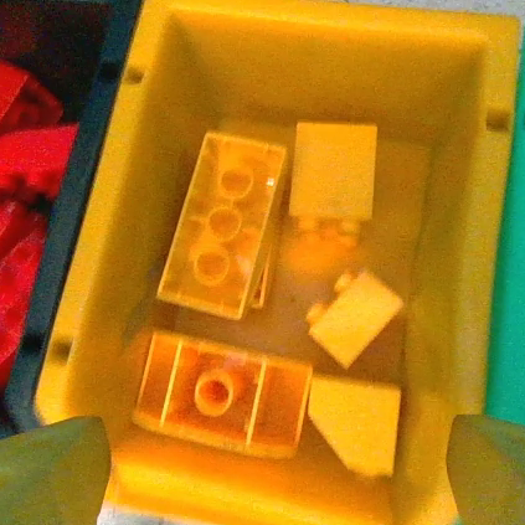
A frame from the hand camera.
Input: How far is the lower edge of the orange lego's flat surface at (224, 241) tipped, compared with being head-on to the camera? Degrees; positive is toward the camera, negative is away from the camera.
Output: 14
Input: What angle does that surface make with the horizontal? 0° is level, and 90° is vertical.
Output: 5 degrees
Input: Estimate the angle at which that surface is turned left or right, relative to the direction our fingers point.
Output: left by 1 degree
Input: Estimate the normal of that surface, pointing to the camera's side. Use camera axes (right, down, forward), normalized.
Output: x=-0.04, y=-0.20, z=-0.98
